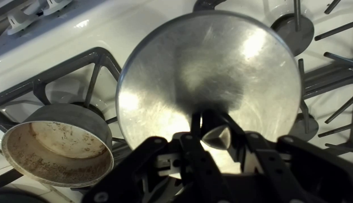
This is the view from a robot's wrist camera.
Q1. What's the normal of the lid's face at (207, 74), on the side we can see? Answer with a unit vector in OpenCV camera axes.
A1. x=0.06, y=0.37, z=-0.93

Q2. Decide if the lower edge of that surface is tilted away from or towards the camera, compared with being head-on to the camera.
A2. Away.

